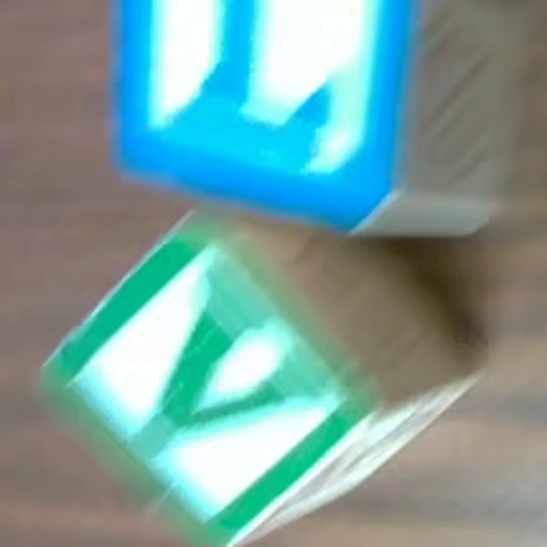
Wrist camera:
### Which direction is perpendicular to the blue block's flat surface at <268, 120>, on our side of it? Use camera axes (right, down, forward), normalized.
x=-0.57, y=0.07, z=-0.82

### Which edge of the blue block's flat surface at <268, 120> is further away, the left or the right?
Left

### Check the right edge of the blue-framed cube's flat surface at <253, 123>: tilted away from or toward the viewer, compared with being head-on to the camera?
Toward

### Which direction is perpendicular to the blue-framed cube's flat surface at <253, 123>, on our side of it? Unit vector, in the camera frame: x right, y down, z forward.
x=-0.57, y=0.07, z=-0.82

